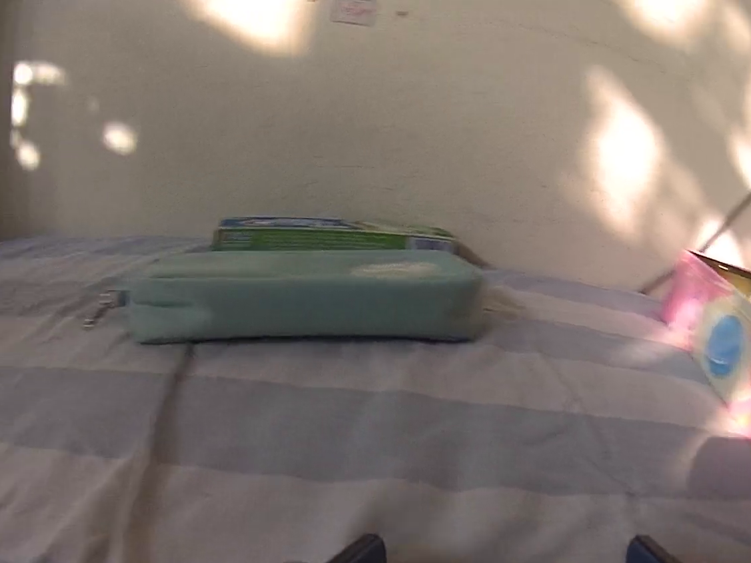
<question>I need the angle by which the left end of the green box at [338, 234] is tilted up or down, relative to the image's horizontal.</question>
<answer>2 degrees up</answer>
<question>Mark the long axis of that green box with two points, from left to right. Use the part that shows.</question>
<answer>[212, 235] and [464, 243]</answer>
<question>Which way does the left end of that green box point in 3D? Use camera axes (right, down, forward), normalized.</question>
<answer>[-0.98, -0.04, -0.21]</answer>
